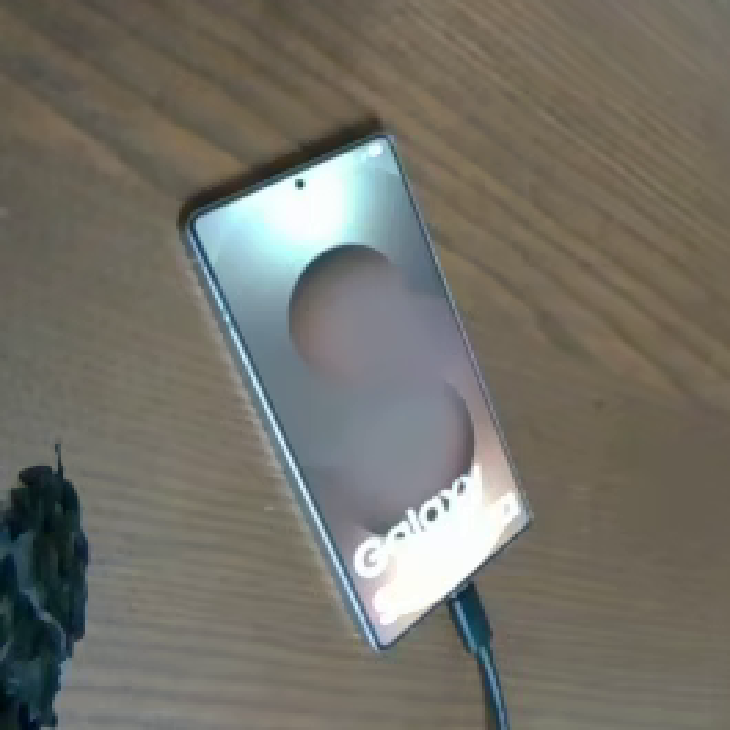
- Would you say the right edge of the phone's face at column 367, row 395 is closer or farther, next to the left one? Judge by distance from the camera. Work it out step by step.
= Normal (right, down, forward): [0.52, 0.10, -0.85]
Result: farther
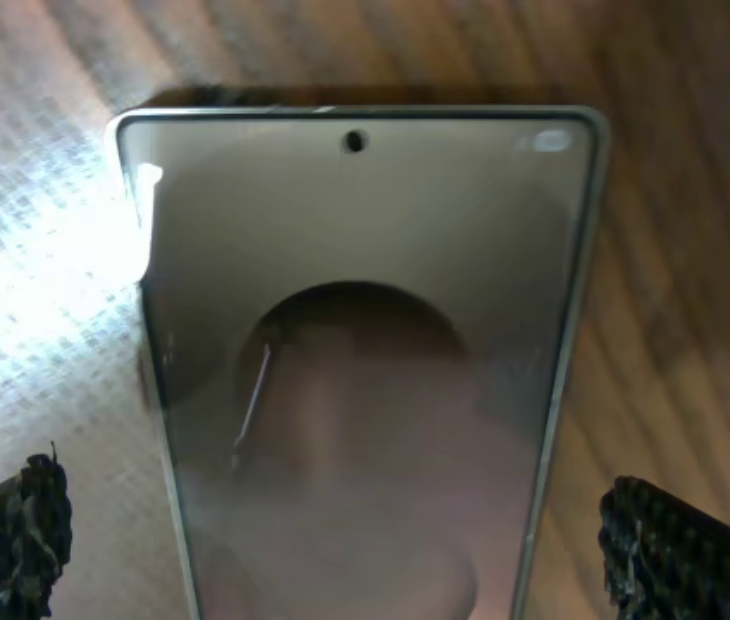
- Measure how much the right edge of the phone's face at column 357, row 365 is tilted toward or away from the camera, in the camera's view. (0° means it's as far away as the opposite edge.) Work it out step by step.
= Normal (right, down, forward): [0.06, 0.45, -0.89]
Result: away from the camera by 3°
